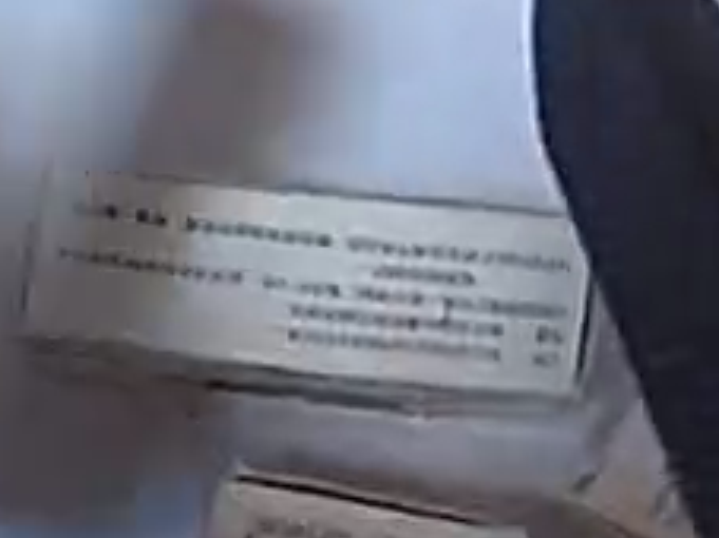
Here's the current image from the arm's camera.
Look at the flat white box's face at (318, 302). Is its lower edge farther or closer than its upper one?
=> Closer.
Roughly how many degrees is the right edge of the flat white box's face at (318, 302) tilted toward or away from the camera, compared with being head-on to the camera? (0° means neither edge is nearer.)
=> Away by 1 degree.
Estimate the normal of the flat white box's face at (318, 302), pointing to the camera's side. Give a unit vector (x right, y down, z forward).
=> (0.03, -0.18, -0.98)
